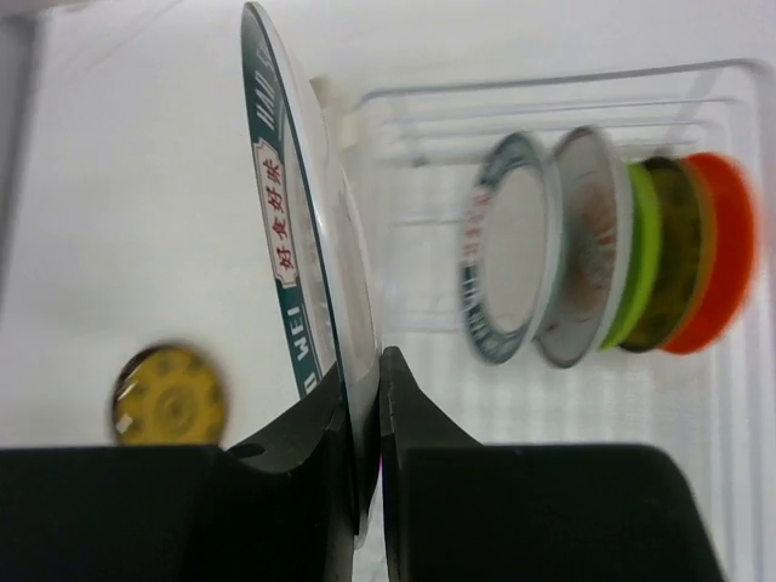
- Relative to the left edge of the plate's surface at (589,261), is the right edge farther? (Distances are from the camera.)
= No.
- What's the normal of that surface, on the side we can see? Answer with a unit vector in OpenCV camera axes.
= x=-1.00, y=-0.05, z=-0.03
